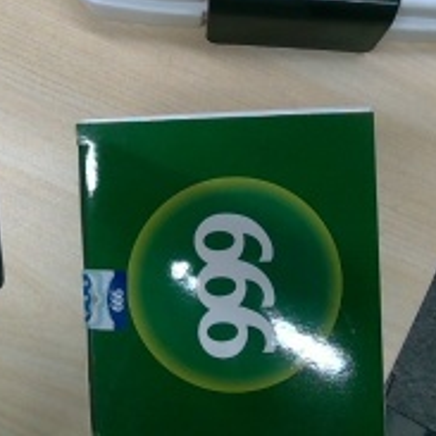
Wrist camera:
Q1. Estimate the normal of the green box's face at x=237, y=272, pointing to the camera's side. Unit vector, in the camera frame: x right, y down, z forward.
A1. x=0.05, y=0.15, z=-0.99

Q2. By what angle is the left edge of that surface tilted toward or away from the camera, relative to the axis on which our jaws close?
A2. 1° toward

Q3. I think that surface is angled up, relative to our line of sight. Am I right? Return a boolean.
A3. false

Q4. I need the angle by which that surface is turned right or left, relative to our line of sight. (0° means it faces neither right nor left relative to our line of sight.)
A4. 5° right

